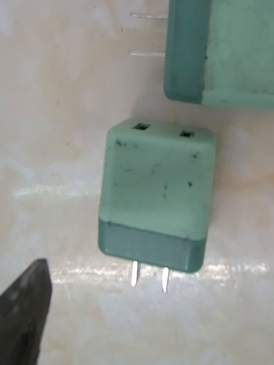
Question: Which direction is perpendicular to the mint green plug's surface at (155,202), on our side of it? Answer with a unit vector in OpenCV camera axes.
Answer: x=-0.29, y=0.31, z=-0.90

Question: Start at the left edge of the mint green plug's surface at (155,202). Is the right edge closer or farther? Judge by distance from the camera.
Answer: closer

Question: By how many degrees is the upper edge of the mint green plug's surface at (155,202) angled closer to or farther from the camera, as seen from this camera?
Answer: 22 degrees closer to the camera

